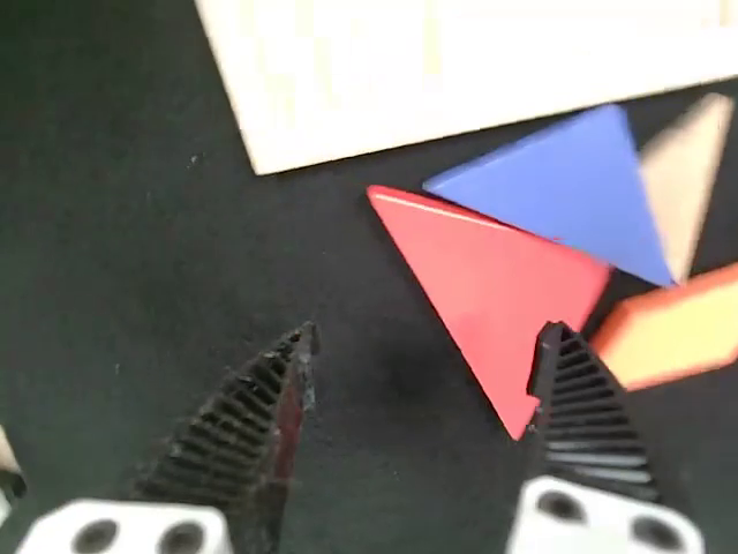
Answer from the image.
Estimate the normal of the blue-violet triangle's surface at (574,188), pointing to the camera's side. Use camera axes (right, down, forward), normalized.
x=-0.02, y=0.47, z=-0.88

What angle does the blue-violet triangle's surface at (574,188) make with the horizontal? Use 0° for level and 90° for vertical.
2 degrees

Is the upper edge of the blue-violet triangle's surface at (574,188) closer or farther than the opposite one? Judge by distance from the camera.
closer

